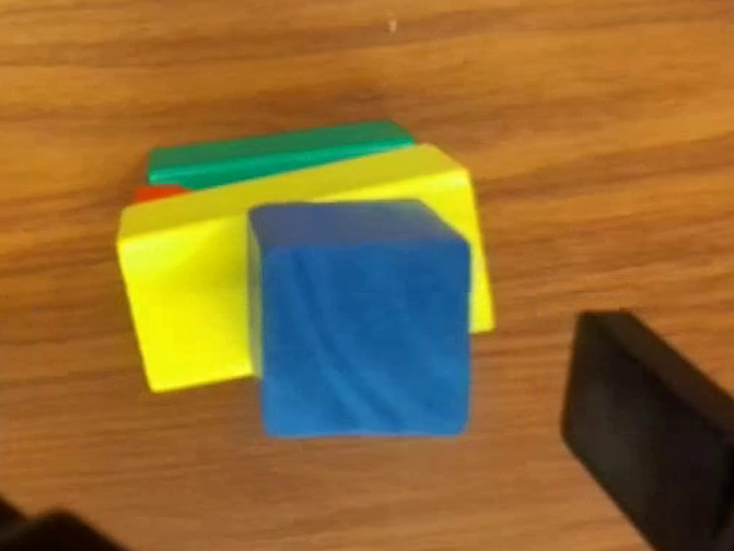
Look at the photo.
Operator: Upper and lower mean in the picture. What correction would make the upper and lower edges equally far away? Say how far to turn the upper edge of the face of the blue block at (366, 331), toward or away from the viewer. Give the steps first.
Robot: Normal (right, down, forward): (0.10, 0.32, -0.94)
Result: Turn it 22° away from the viewer.
